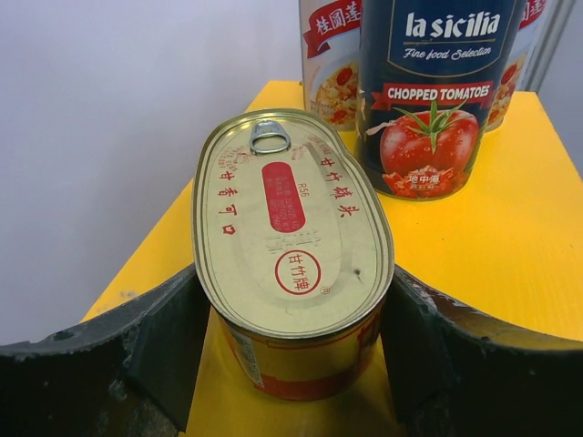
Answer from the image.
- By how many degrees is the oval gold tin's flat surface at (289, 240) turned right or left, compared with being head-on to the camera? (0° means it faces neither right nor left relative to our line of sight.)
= Left by 5°
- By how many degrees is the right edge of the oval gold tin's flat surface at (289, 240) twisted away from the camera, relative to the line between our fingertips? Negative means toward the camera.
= -2
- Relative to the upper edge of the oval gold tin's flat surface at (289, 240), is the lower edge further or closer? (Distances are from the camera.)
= Closer
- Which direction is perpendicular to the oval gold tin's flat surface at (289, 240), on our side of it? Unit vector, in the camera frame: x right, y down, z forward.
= (-0.06, -0.72, -0.69)
